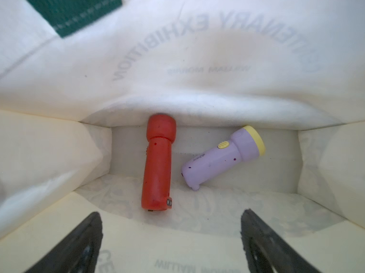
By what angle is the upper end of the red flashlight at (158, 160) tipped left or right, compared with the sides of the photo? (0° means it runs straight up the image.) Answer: 5° right.
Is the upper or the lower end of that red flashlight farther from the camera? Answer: The upper end.
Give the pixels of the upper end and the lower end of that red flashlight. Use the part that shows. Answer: (162, 114) and (154, 211)
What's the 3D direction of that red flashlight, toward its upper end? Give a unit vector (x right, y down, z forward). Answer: x=0.04, y=-0.94, z=0.33
